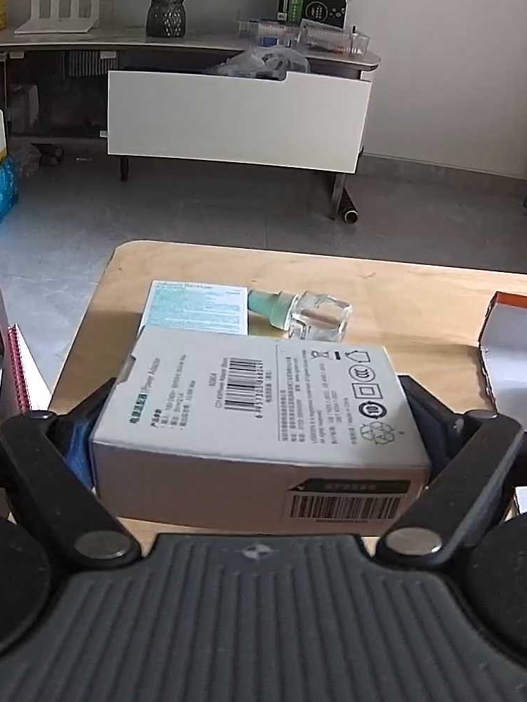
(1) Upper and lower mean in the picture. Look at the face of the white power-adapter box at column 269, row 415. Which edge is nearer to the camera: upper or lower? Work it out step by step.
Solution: Normal (right, down, forward): x=0.10, y=-0.84, z=-0.54
Result: lower
